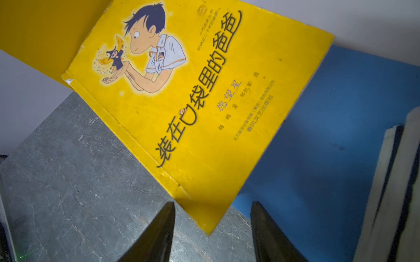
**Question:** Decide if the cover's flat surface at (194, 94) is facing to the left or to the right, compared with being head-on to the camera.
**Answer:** to the left

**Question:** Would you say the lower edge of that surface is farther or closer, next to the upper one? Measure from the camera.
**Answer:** closer

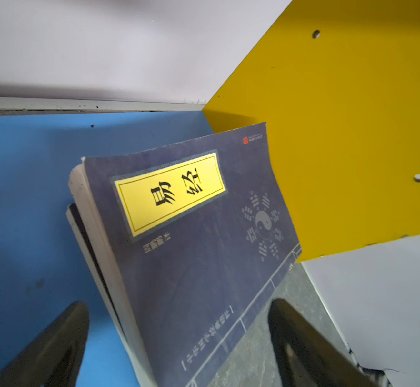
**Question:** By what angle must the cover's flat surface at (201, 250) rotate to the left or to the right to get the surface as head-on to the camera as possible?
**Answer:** turn it to the left by 41°

